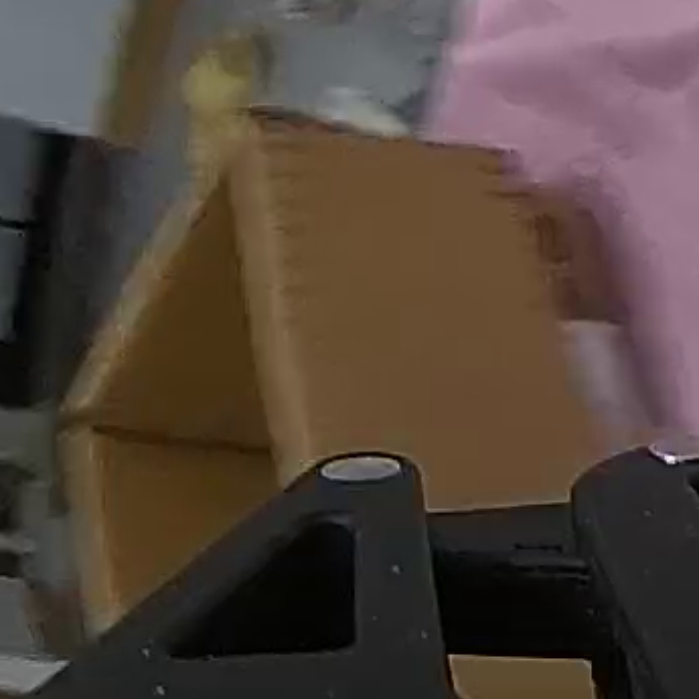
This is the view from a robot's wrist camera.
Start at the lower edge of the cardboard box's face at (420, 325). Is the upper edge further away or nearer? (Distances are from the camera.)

further away

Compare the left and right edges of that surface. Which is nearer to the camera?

left

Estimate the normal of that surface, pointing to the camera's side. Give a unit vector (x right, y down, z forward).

(0.29, -0.52, -0.81)

